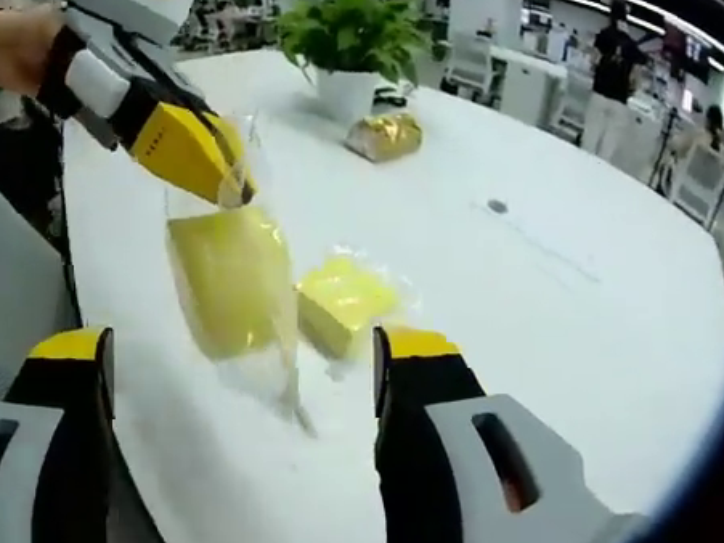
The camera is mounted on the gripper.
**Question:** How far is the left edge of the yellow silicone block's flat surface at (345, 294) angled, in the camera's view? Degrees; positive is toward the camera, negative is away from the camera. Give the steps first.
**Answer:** Normal (right, down, forward): [0.15, -0.72, -0.67]
Result: 10

